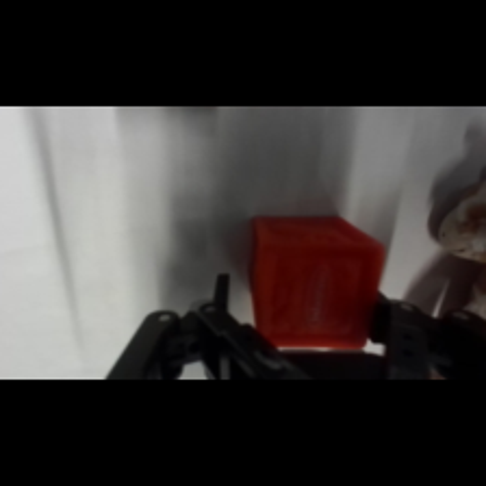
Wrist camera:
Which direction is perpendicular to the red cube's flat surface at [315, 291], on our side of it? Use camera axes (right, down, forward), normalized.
(-0.01, 0.20, -0.98)
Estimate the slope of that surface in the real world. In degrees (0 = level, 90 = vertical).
7 deg
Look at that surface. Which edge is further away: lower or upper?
the lower edge
